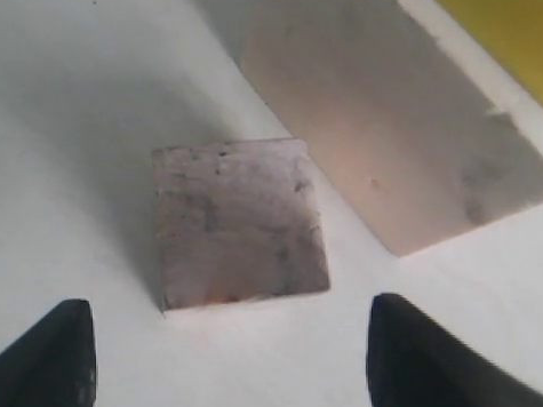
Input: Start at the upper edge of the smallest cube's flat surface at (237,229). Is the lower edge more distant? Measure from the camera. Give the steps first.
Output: Normal (right, down, forward): x=0.17, y=-0.24, z=-0.95
Result: no
